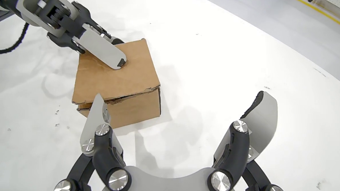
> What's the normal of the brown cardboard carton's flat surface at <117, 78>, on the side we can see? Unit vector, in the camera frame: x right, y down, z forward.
x=-0.01, y=-0.51, z=-0.86
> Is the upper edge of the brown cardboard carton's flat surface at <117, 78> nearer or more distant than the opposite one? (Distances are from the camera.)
more distant
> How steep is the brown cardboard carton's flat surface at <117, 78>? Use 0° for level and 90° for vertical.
4°
